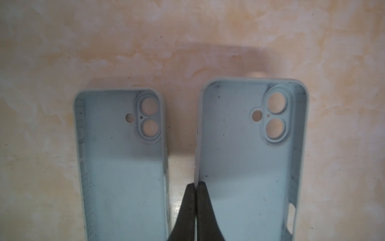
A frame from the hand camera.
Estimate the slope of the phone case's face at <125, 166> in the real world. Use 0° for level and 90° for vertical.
0 deg.

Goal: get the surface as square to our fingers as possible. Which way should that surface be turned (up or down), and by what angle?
Turn it down by 22 deg.

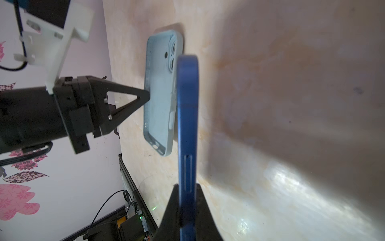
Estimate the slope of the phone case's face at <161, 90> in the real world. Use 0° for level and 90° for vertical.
5 deg.

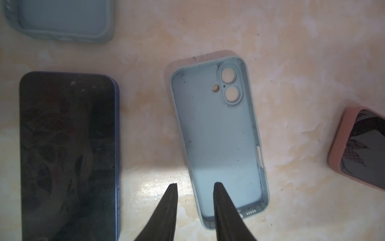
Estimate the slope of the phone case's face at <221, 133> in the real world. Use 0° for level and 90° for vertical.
0 deg.

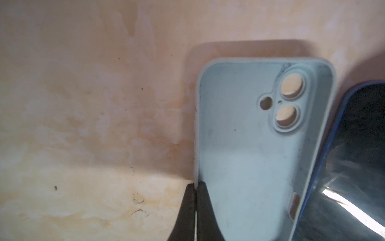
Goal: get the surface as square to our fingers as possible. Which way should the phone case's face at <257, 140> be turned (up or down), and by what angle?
Turn it down by 9 deg.

